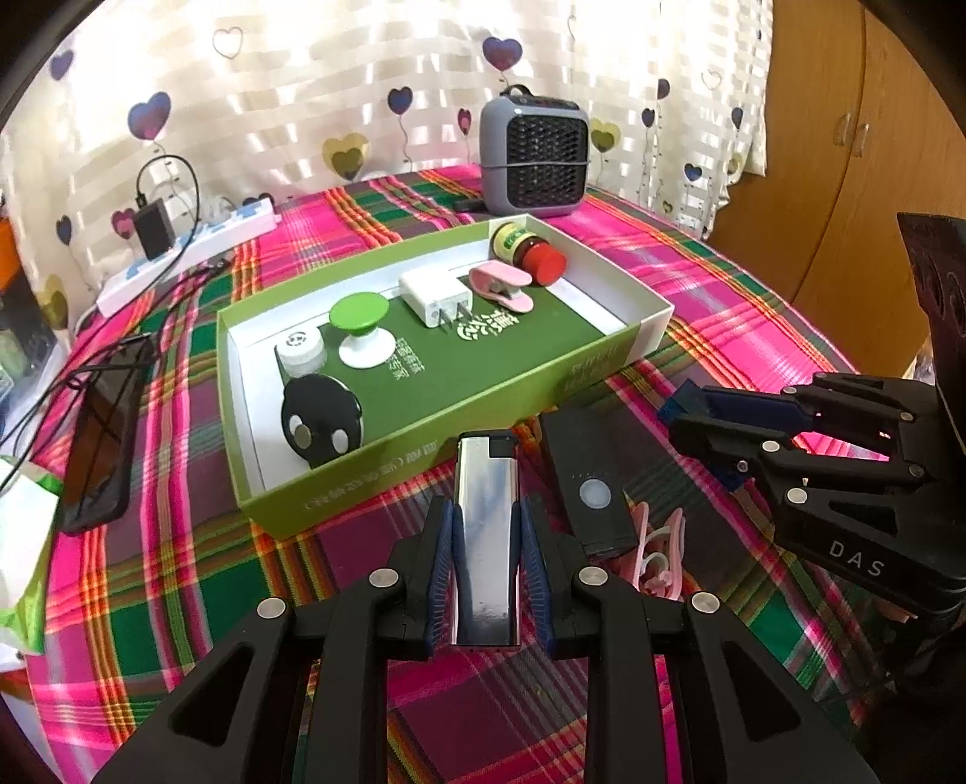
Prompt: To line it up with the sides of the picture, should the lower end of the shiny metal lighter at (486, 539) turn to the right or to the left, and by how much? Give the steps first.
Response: Ends: lower (483, 647); upper (489, 430)
Result: Turn it right by 2°.

